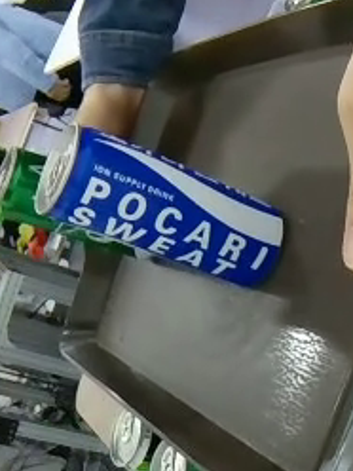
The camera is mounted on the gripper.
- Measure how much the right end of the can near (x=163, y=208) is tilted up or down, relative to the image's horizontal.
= down by 21°
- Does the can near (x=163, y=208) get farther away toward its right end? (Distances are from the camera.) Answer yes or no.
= yes
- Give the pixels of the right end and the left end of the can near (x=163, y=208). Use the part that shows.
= (x=280, y=256) and (x=46, y=165)
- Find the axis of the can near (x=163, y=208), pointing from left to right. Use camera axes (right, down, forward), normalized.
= [0.85, 0.33, 0.41]
